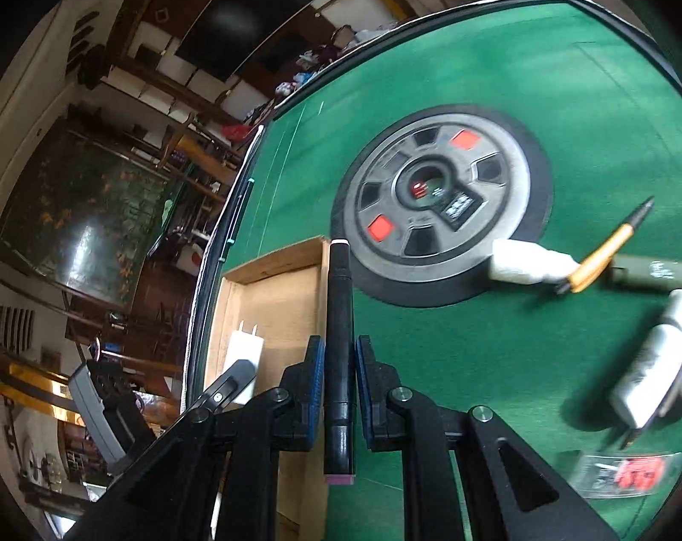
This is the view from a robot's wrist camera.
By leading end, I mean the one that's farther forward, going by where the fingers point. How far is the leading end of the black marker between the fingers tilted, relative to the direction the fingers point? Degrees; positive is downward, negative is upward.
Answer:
-40
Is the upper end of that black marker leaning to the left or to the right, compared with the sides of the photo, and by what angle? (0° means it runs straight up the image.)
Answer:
0°
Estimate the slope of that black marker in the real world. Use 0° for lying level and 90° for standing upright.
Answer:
9°
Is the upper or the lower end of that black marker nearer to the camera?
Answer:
lower
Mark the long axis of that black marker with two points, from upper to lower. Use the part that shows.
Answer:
column 340, row 240 and column 339, row 483
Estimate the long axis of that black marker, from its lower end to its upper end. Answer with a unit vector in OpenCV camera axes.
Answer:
(0.00, -0.81, 0.59)
